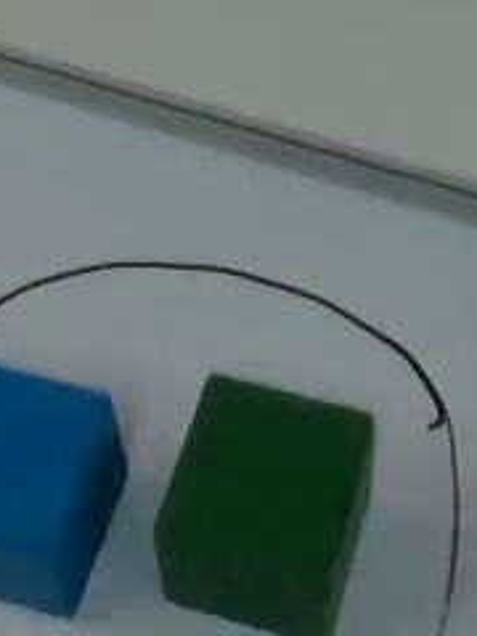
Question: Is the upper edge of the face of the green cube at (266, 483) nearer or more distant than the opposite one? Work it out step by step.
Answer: Normal (right, down, forward): x=-0.03, y=-0.50, z=-0.86
Result: more distant

